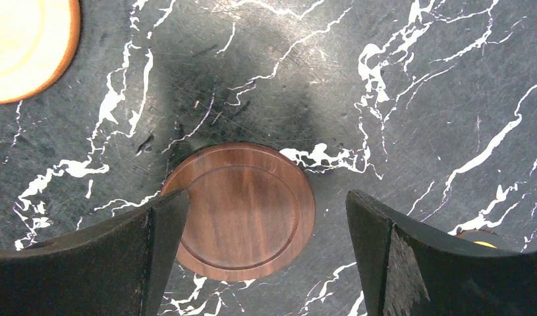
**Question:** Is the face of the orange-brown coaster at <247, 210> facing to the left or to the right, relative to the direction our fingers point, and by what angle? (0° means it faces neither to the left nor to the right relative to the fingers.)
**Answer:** Right by 7°

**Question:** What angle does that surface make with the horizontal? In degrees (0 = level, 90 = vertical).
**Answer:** 3°

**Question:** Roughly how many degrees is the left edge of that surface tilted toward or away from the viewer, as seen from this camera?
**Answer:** Toward by 1°

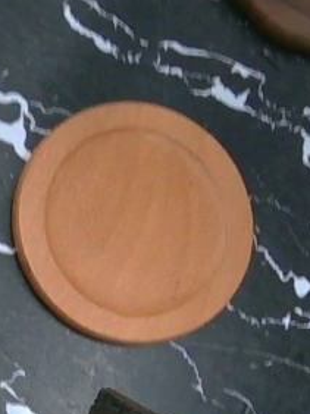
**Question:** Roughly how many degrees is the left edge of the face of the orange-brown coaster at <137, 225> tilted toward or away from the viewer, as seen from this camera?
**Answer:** Toward by 25°

